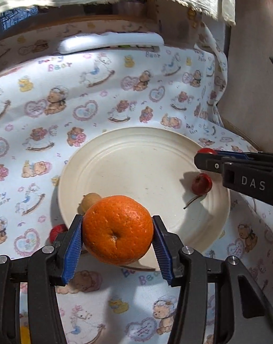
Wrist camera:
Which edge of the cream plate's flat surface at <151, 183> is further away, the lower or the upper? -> Upper.
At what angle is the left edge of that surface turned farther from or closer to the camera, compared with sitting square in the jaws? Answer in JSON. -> {"direction": "farther", "degrees": 3}
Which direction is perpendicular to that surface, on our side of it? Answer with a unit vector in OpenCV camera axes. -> [0.06, -0.63, -0.78]
